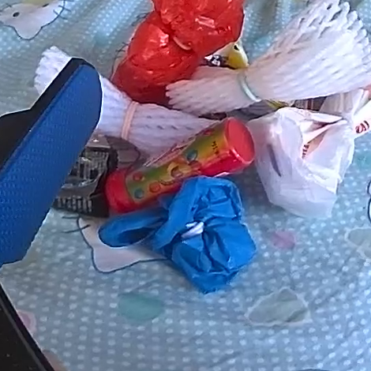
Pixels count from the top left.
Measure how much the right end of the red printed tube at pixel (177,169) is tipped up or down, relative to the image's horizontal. Up by 25 degrees
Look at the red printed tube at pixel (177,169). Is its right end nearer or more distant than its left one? Nearer
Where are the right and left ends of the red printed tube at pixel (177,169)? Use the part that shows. (249,133) and (104,201)
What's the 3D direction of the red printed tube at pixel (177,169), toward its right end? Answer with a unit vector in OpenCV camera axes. (0.78, -0.38, -0.49)
